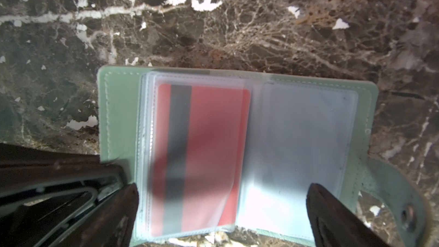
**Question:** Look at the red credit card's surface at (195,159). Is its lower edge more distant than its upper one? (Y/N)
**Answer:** Y

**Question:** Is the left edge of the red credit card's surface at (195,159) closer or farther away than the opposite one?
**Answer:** Closer

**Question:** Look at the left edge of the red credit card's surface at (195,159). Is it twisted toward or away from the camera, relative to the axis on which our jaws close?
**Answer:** Toward

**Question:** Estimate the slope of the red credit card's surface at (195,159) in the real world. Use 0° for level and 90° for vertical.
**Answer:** 27°

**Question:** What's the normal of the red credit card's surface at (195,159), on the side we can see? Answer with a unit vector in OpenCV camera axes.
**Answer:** [0.27, 0.30, -0.92]

